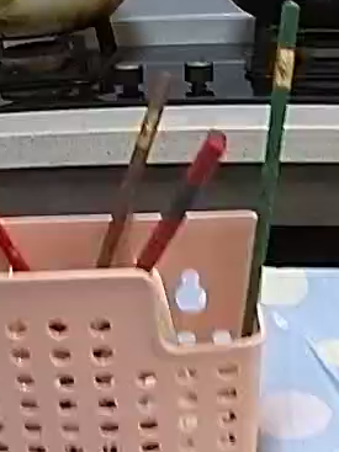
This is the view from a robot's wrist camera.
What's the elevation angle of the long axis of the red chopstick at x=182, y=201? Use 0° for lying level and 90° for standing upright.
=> 58°
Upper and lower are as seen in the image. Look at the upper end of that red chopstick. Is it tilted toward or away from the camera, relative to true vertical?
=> toward
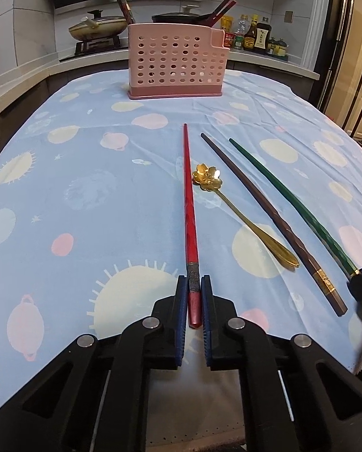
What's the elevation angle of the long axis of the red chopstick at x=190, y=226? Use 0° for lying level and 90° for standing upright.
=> 0°
